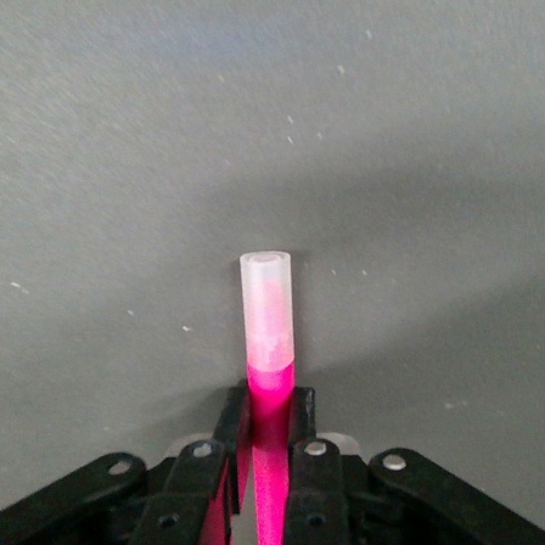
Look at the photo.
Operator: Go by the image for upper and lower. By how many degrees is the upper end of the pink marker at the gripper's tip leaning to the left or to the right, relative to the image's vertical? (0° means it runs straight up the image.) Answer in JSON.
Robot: {"direction": "left", "degrees": 1}
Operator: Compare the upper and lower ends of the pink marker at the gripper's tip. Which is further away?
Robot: Lower.
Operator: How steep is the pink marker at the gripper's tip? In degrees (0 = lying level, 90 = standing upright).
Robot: 5 degrees.
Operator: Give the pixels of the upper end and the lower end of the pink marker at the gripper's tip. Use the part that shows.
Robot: (268,252) and (271,544)
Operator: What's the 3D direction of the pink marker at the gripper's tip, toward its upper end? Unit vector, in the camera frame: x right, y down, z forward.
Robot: (-0.01, -0.99, -0.17)
